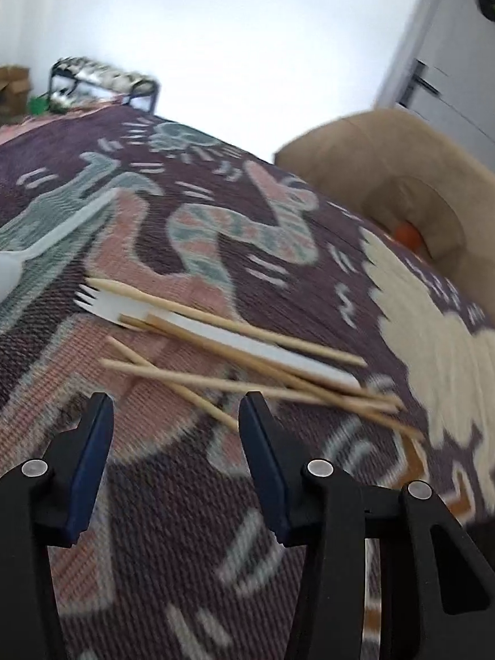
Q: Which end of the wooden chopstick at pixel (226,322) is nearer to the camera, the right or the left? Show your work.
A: Ends: left (85,280); right (366,365)
Axis, right to left (right, down, forward): x=-0.90, y=-0.27, z=-0.33
Result: the left end
